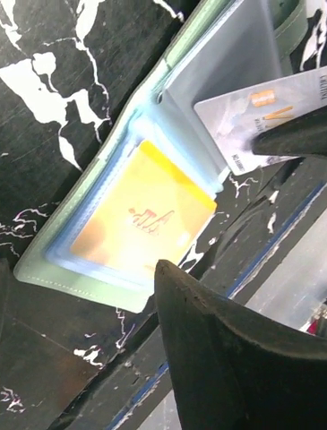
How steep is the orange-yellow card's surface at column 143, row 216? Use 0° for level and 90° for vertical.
4°.
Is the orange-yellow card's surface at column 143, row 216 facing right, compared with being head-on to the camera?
Yes.
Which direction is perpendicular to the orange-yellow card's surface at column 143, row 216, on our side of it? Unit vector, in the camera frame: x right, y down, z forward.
x=0.67, y=0.50, z=-0.55
